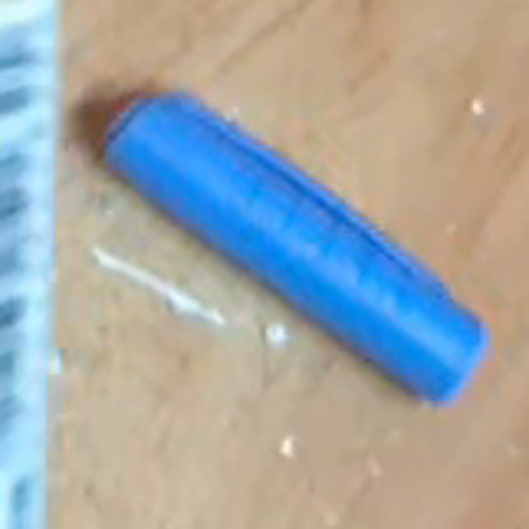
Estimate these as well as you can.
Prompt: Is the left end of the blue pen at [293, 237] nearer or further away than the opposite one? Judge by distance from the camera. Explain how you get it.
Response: Ends: left [120, 107]; right [474, 373]
Axis, right to left (right, down, forward): (-0.81, -0.56, -0.15)
Result: nearer

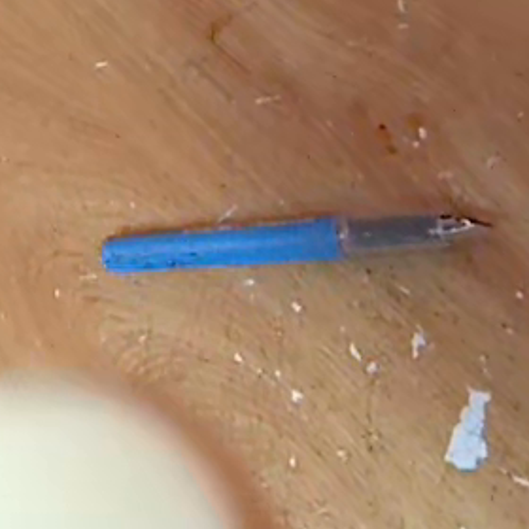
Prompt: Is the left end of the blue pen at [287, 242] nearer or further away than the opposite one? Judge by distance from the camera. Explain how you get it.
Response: Ends: left [101, 257]; right [484, 227]
Axis, right to left (right, down, forward): (-0.94, 0.10, 0.32)
Result: further away

